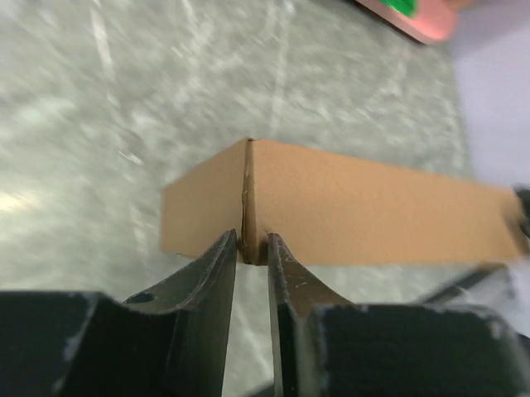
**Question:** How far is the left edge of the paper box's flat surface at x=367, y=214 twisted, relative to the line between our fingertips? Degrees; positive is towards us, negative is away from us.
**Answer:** 30

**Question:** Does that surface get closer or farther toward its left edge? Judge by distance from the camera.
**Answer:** closer

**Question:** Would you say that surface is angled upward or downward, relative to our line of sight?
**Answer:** up

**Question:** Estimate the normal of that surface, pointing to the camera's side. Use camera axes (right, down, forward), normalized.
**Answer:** x=0.50, y=-0.19, z=-0.85

